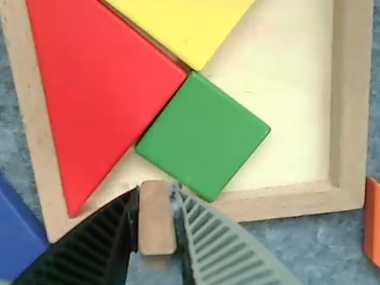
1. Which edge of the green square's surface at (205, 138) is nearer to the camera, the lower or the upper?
upper
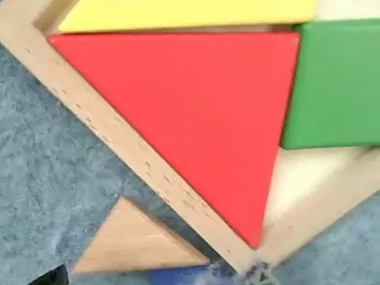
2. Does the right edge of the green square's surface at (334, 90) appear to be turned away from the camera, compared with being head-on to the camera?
yes
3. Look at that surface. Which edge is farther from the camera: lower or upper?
lower
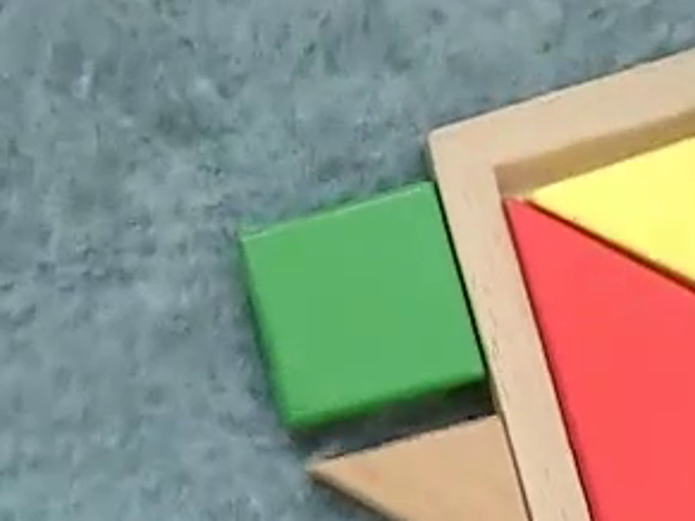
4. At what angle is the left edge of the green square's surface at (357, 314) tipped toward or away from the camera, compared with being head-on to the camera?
toward by 1°
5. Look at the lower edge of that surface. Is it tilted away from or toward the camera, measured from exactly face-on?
toward
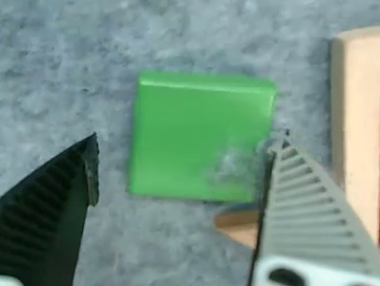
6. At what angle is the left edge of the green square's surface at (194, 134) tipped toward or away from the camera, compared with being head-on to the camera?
toward by 5°
